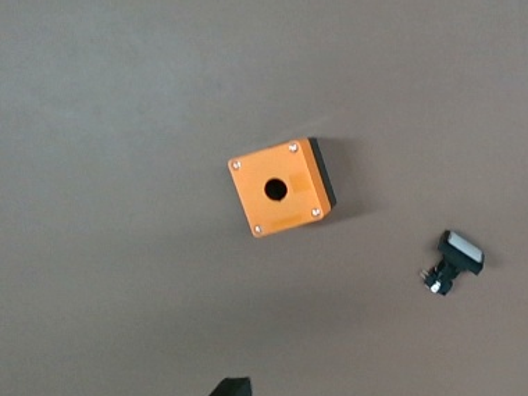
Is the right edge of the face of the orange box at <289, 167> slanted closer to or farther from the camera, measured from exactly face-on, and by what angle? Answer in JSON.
{"direction": "closer", "degrees": 16}
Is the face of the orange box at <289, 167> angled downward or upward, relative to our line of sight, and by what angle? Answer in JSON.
{"direction": "down", "degrees": 7}
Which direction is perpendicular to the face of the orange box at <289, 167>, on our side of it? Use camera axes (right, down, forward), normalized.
x=-0.32, y=0.17, z=-0.93
